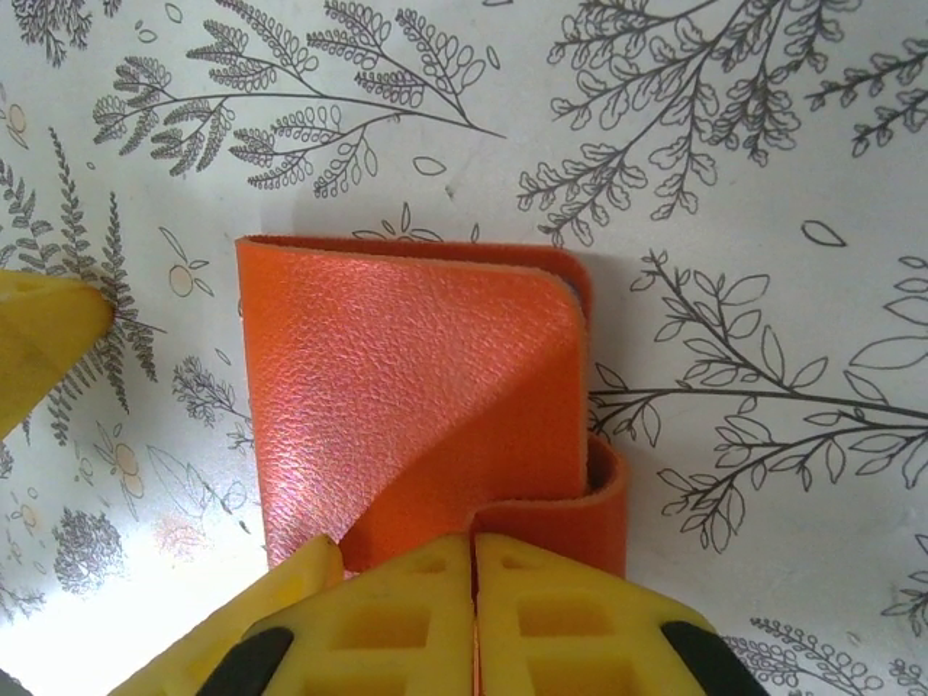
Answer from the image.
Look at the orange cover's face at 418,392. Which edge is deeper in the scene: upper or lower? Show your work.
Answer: Normal (right, down, forward): [-0.46, 0.29, -0.84]
Result: lower
